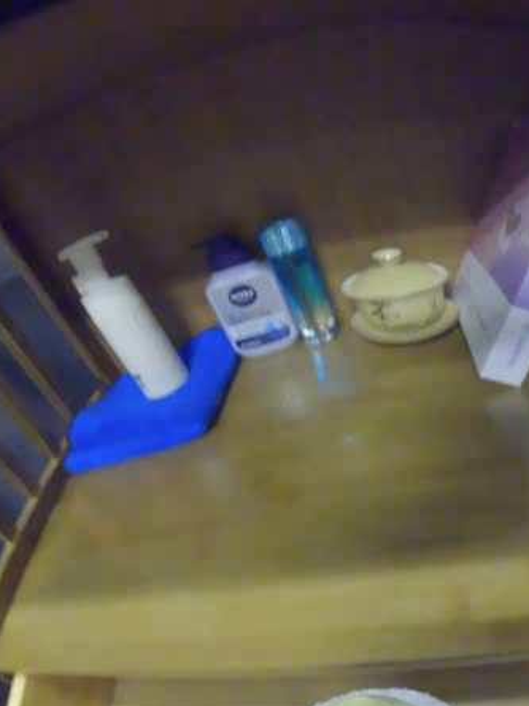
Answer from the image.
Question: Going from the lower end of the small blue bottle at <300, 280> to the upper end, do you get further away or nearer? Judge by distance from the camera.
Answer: Nearer.

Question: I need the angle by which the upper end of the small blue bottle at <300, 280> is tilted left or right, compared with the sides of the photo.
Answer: 22° left.

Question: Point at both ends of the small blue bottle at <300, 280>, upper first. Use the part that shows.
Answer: <274, 220> and <324, 342>

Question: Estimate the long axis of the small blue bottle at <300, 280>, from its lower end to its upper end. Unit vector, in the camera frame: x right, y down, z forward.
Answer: x=-0.34, y=-0.78, z=-0.53

